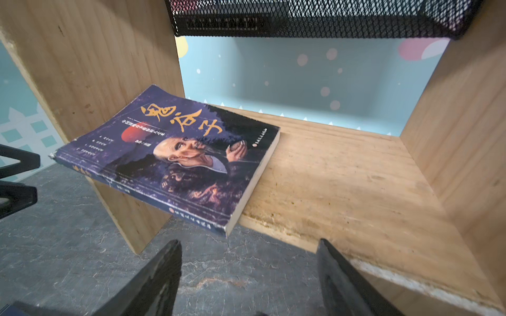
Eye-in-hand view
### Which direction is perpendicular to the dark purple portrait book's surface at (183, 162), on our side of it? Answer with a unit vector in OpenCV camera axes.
x=0.01, y=-0.78, z=-0.63

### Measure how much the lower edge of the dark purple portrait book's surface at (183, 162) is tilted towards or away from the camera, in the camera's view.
towards by 52 degrees

